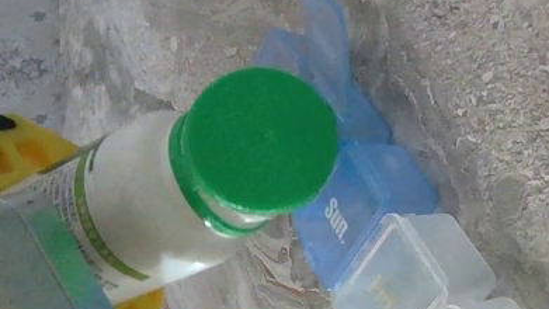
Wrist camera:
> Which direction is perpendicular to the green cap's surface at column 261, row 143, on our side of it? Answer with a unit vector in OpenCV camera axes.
(0.01, -0.11, -0.99)
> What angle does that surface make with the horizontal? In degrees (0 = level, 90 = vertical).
65 degrees
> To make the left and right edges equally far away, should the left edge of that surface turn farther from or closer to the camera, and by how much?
turn it closer to the camera by 1 degree
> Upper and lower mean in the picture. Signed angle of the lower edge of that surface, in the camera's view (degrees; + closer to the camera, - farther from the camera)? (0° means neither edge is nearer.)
8
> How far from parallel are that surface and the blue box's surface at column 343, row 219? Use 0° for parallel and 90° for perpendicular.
62 degrees
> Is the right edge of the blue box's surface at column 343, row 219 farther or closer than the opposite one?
closer
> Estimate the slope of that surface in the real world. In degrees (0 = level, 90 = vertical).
6 degrees
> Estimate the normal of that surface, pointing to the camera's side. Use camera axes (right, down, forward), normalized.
(-0.88, -0.04, -0.47)
